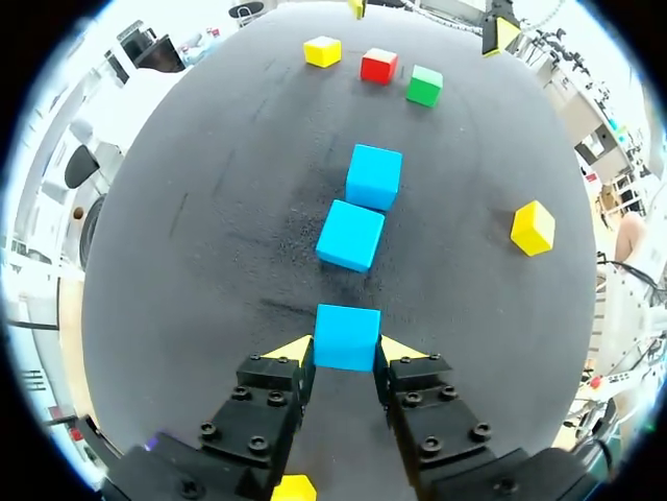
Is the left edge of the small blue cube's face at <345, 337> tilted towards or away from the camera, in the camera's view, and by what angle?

1° away.

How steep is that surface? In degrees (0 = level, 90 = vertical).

6°.

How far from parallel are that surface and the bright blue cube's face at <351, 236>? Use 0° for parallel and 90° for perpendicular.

6°.

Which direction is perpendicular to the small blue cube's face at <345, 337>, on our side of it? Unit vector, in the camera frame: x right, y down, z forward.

x=-0.07, y=-0.30, z=-0.95

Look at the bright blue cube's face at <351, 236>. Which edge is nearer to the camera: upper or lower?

Lower.

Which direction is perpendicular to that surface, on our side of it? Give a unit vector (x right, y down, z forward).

x=-0.02, y=-0.20, z=-0.98

